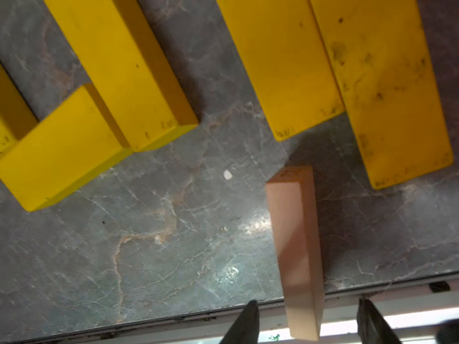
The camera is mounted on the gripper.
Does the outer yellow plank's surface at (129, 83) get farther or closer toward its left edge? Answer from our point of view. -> farther
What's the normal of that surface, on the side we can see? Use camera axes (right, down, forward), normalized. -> (-0.52, 0.23, -0.82)
